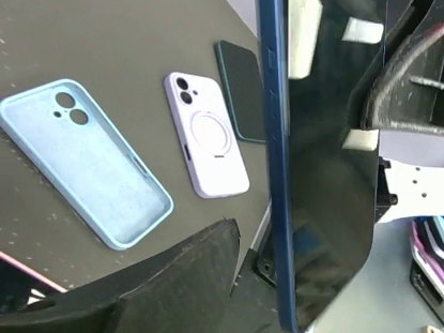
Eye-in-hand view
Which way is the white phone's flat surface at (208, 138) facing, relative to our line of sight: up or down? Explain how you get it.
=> Normal (right, down, forward): [0.62, -0.36, -0.70]
Result: up
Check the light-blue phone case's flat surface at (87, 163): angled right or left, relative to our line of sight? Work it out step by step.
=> Normal (right, down, forward): [0.63, -0.37, -0.68]
Result: right
